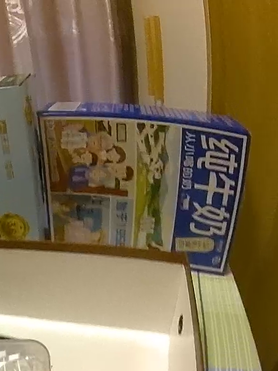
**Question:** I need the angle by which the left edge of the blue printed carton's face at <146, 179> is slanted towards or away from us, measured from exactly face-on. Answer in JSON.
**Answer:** {"direction": "towards", "degrees": 1}

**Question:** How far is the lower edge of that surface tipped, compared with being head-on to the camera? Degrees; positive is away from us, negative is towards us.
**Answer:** 20

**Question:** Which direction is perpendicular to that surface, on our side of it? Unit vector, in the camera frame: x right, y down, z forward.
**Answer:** (0.00, 0.36, -0.93)

